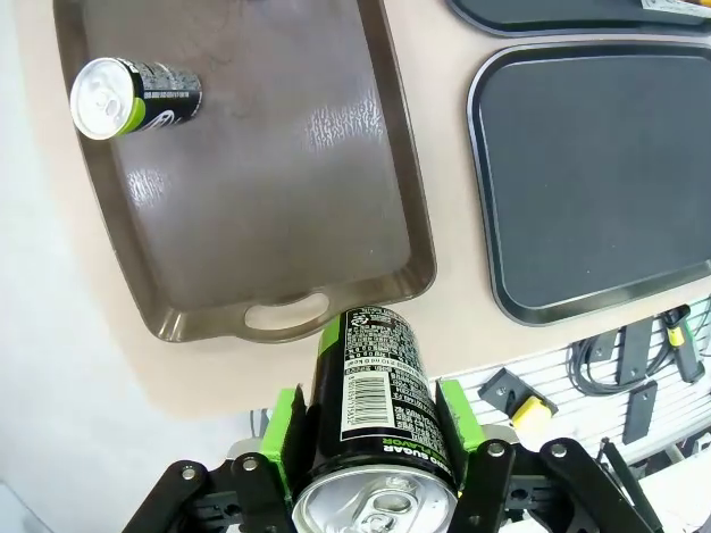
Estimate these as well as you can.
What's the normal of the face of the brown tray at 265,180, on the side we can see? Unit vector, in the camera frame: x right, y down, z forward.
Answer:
x=-0.01, y=0.38, z=-0.92
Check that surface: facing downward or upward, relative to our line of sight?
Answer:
down
